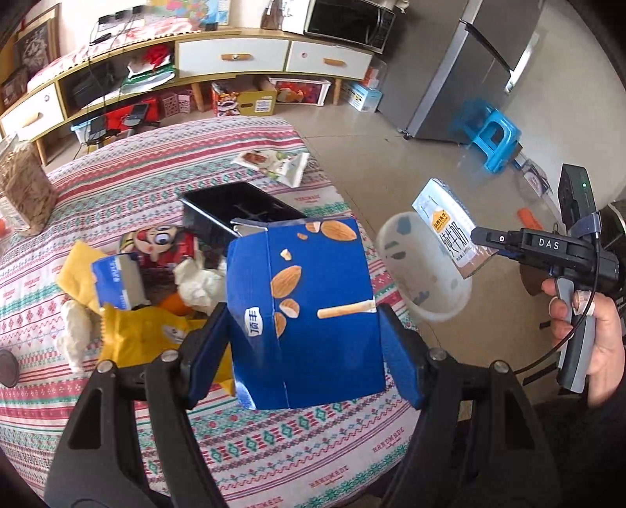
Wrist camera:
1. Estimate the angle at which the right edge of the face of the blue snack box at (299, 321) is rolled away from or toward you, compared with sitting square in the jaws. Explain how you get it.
Normal (right, down, forward): (0.04, -0.25, -0.97)
Line between the fingertips: (1.00, 0.01, 0.06)
Result: toward me by 1 deg
